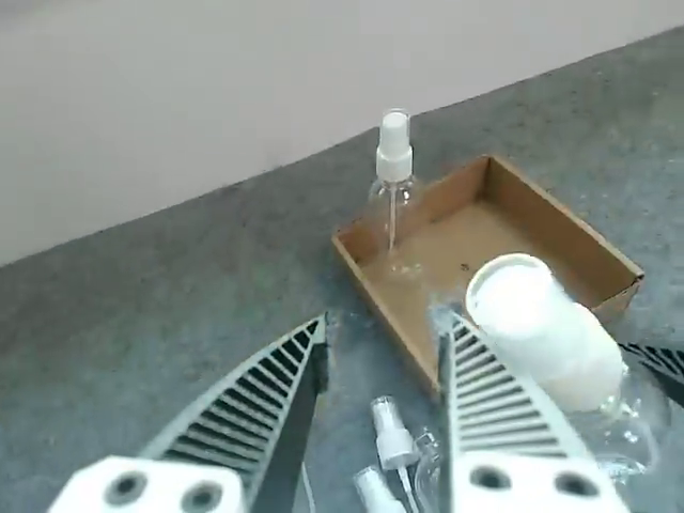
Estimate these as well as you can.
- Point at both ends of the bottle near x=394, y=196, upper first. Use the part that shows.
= x=394, y=110 and x=393, y=277
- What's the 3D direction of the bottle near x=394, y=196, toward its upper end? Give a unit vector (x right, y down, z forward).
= [-0.09, -0.52, -0.85]
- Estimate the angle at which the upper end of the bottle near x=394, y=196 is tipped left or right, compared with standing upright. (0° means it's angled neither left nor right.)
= right by 6°
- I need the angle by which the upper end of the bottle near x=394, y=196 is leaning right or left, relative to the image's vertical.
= right by 1°
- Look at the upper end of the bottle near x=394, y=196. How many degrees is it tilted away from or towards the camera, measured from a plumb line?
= towards by 7°
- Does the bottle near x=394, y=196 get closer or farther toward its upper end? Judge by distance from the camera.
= closer
